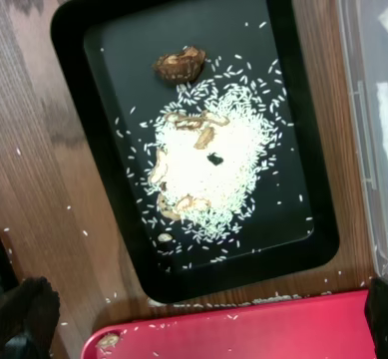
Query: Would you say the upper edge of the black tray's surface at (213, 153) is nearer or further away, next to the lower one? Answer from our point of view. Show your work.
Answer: Normal (right, down, forward): [-0.04, 0.23, -0.97]
Result: Nearer.
